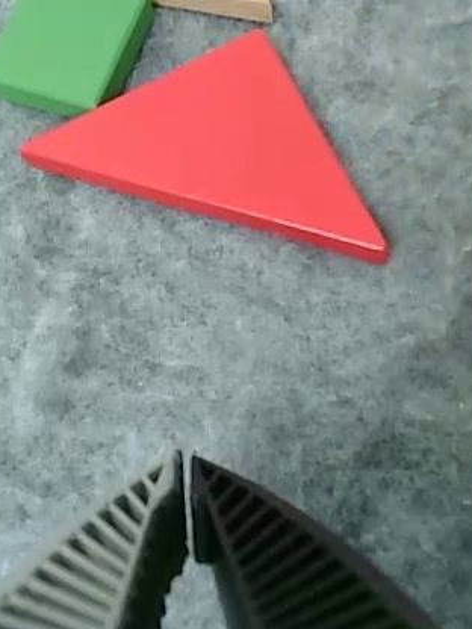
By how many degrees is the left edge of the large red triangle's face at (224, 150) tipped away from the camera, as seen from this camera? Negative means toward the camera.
11
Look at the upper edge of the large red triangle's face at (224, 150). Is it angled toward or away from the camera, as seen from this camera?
Away.
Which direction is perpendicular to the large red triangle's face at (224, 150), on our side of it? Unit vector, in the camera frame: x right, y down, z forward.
[-0.15, -0.34, -0.93]
